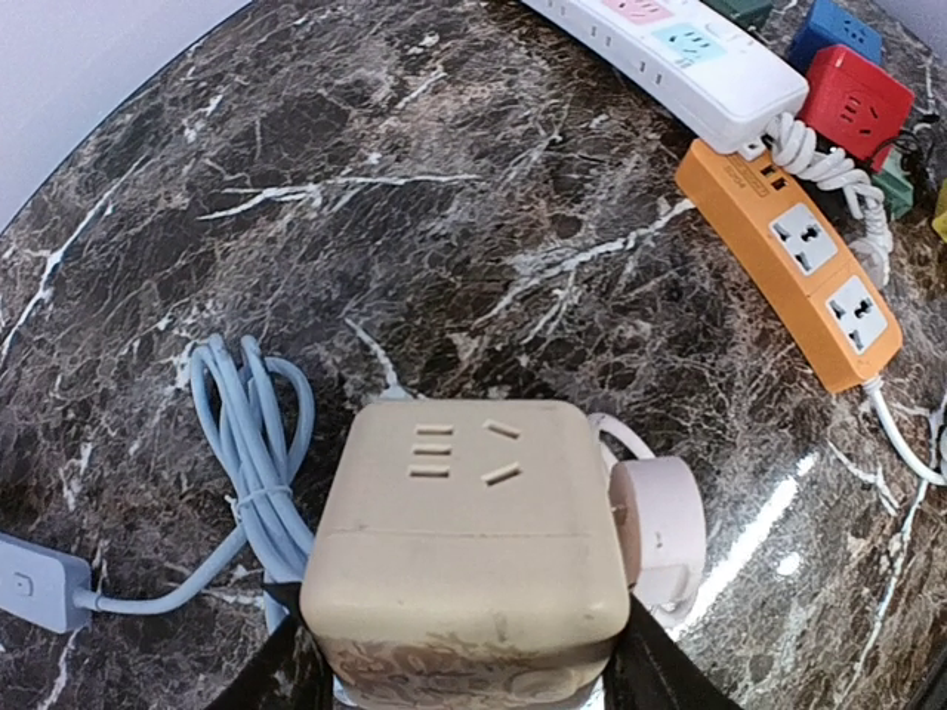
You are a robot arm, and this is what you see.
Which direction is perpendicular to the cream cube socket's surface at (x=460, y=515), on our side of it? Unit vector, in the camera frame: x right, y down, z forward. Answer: [0.00, -0.86, -0.52]
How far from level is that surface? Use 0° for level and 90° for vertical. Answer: 44°.
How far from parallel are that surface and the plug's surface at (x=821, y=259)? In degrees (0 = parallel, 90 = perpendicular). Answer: 45°.
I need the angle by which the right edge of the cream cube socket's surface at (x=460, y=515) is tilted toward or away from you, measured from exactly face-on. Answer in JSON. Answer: {"direction": "toward", "degrees": 1}
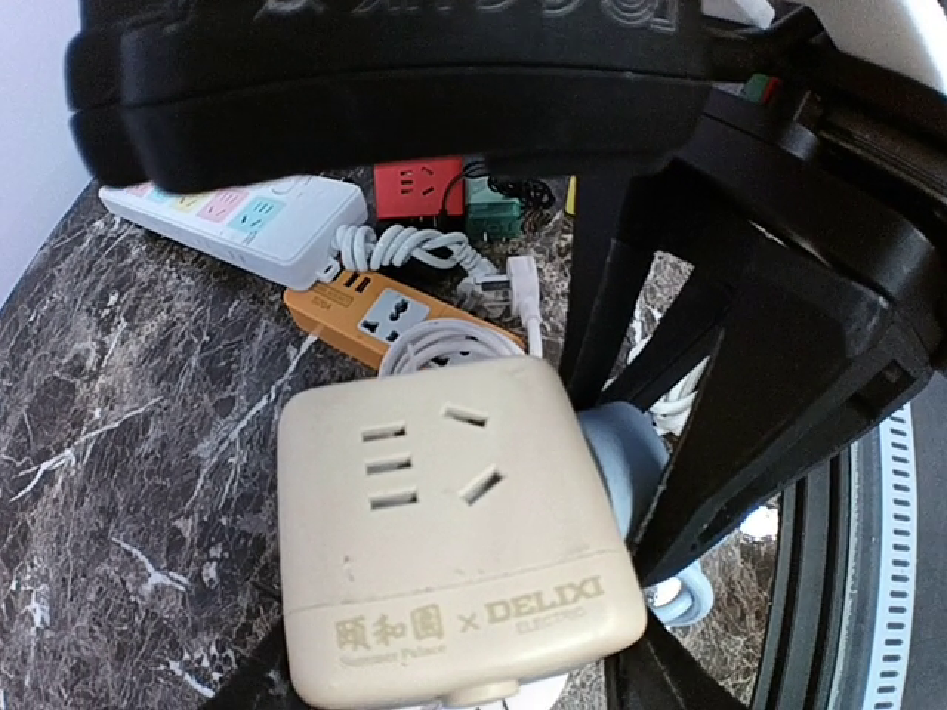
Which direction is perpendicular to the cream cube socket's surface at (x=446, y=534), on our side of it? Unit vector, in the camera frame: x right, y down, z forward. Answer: [0.02, -0.69, -0.73]
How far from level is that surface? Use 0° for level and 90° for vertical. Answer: 15°.
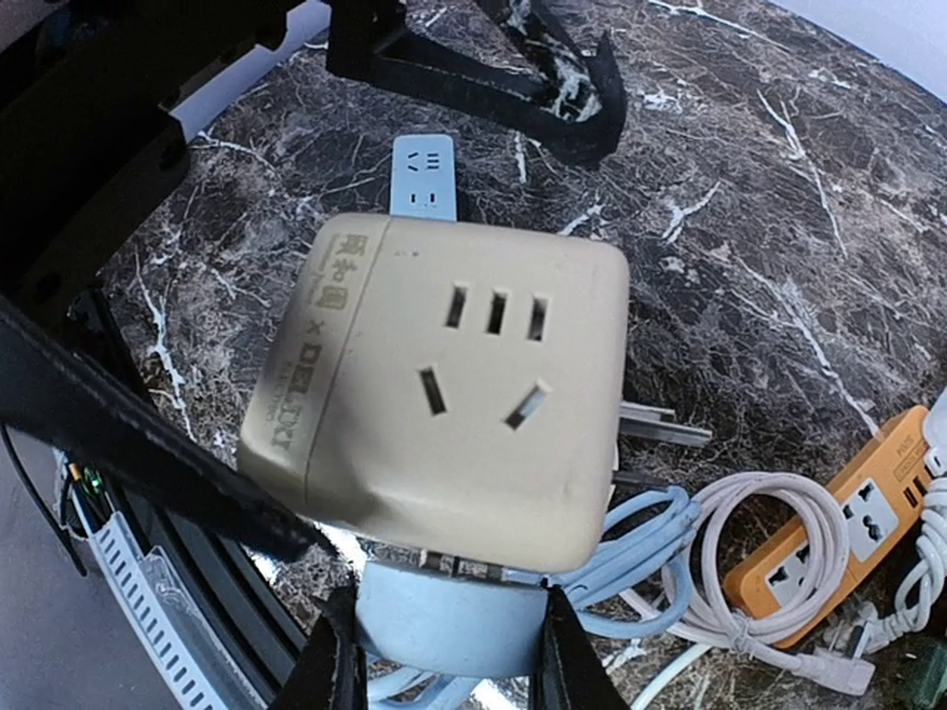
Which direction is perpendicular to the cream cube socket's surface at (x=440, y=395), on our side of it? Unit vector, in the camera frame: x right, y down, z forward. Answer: [-0.06, -0.41, -0.91]
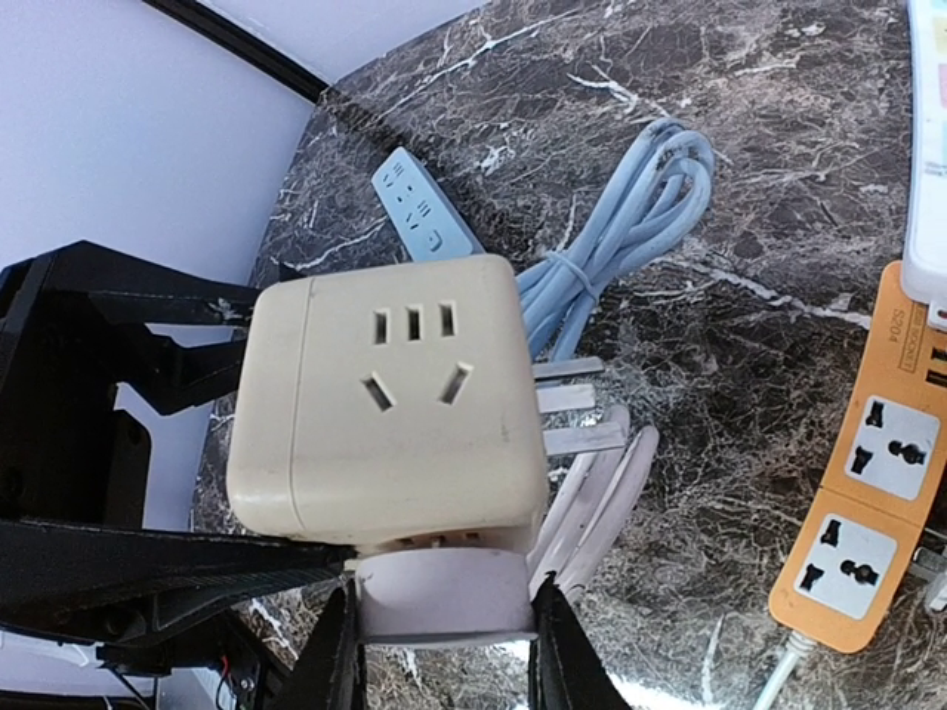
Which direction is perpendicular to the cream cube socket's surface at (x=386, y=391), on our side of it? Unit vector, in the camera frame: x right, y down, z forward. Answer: [-0.06, -0.55, -0.83]
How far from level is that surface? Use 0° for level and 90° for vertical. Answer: 37°.
